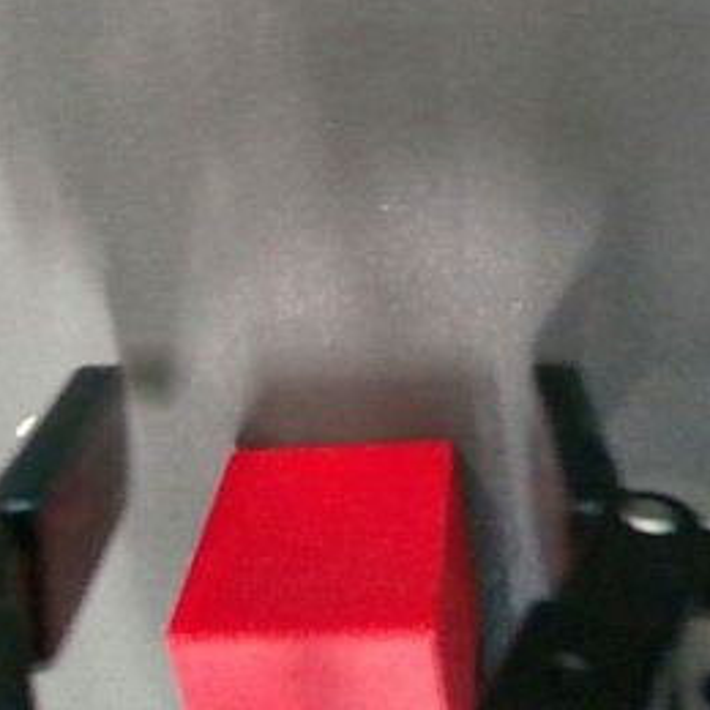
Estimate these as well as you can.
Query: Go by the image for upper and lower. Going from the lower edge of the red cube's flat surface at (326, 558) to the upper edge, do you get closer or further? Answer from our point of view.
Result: Further.
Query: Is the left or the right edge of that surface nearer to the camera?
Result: The right edge.
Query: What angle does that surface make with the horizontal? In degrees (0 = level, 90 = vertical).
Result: 86 degrees.
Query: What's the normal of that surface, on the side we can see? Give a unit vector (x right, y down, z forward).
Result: x=-0.10, y=-0.87, z=-0.48
